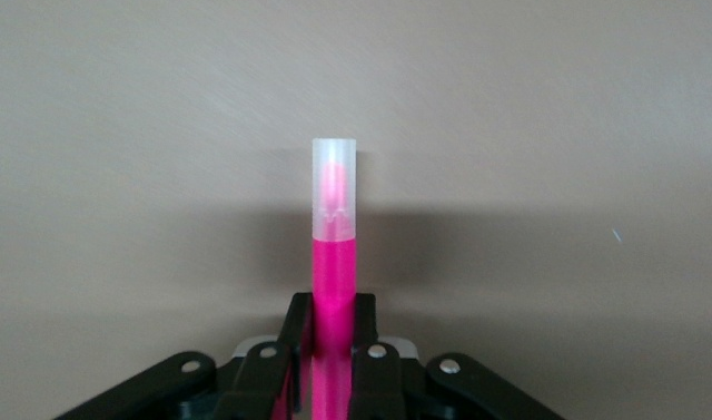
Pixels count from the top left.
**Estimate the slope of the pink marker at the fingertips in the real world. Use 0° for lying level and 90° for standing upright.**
2 degrees.

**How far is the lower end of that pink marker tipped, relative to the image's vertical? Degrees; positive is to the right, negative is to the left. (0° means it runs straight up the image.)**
0

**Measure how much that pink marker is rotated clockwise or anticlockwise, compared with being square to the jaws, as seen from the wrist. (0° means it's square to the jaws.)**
Clockwise by 1 degree.

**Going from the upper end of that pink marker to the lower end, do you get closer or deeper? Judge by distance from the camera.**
Deeper.

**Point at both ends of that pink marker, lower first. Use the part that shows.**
(335, 419) and (334, 139)

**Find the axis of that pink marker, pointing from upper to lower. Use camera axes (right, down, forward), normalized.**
(0.01, 1.00, 0.07)

